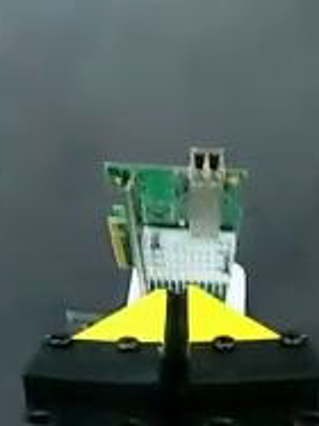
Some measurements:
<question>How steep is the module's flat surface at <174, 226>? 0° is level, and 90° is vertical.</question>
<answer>87 degrees</answer>
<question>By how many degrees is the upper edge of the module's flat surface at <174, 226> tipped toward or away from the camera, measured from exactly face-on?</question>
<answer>54 degrees toward</answer>
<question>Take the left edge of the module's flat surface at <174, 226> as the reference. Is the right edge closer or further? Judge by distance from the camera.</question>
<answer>closer</answer>
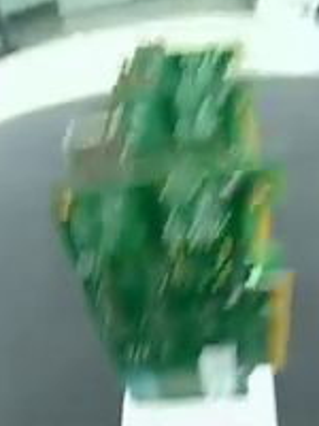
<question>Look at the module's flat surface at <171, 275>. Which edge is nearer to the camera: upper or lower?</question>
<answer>upper</answer>
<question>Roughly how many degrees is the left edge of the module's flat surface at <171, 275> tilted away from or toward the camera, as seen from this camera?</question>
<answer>1 degree away</answer>
